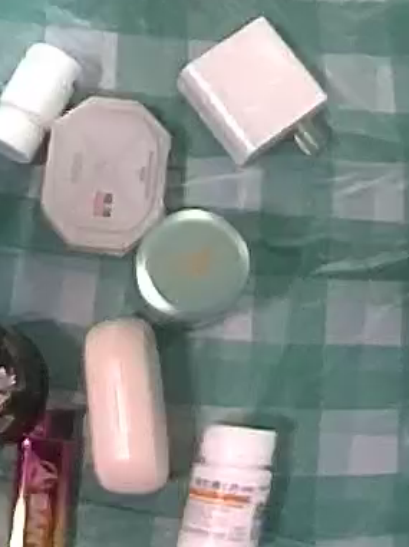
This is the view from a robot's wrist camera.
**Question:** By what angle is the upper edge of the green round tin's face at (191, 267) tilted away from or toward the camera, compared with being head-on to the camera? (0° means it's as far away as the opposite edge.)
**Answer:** away from the camera by 8 degrees

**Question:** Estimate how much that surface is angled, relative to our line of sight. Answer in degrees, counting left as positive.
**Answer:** -7

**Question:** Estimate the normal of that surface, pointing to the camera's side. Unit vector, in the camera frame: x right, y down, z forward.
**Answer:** (0.13, -0.13, -0.98)

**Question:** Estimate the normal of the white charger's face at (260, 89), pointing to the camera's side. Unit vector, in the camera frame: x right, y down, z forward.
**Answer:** (0.13, -0.13, -0.98)

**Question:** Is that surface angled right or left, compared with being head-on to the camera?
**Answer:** right

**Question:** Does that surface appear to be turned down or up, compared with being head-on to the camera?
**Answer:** up

